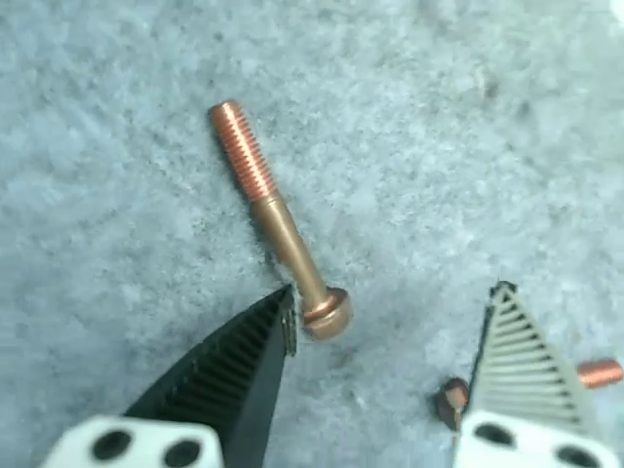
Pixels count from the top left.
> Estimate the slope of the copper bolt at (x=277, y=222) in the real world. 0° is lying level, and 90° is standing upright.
4°
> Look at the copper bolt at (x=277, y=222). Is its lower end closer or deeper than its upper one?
deeper
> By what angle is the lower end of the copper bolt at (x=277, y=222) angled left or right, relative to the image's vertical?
27° right
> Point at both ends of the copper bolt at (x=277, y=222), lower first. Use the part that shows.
(x=335, y=335) and (x=217, y=104)
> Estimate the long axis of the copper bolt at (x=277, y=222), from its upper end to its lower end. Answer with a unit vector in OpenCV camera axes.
(0.43, 0.87, 0.25)
